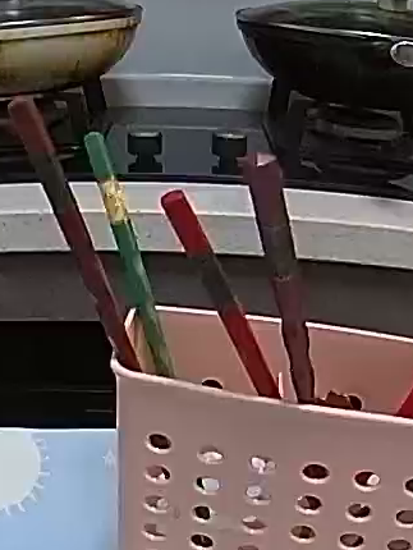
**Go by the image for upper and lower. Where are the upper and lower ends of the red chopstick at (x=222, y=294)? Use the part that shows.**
(x=169, y=191) and (x=272, y=400)

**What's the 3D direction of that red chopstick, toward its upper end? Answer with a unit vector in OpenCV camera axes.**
x=-0.39, y=-0.81, z=-0.43

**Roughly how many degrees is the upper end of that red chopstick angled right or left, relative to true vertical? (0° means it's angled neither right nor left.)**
Left by 26°

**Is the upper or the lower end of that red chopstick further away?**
The lower end

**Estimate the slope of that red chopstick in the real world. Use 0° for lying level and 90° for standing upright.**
63°

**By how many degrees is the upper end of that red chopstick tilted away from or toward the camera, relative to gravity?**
Toward the camera by 8°

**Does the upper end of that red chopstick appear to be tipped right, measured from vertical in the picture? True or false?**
False

